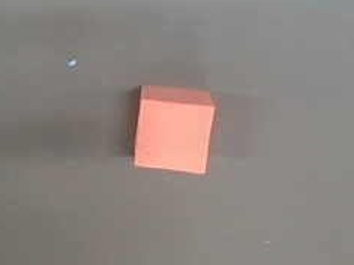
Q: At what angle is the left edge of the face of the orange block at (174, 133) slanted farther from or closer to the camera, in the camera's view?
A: 3 degrees farther
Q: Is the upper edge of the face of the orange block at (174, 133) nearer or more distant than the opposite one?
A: nearer
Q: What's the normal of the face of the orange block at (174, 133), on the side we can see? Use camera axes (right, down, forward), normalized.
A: [-0.05, 0.28, -0.96]
